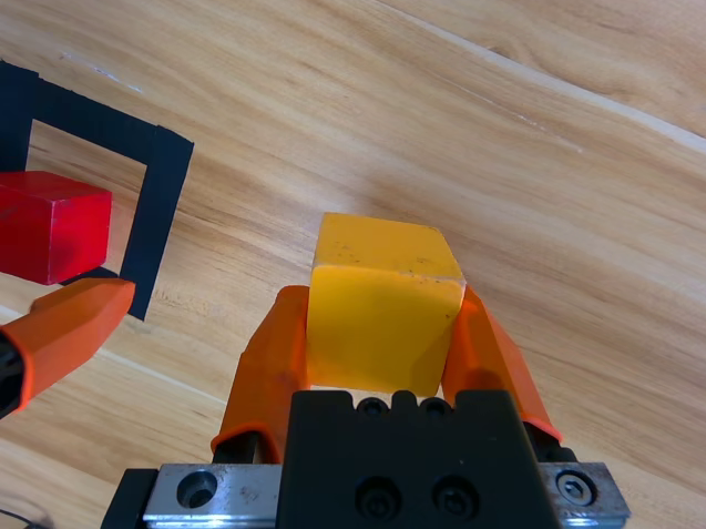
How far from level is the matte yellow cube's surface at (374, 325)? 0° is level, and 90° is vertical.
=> 11 deg
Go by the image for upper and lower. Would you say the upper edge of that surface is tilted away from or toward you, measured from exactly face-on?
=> toward
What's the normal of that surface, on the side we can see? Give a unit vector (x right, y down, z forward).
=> x=-0.03, y=0.41, z=-0.91
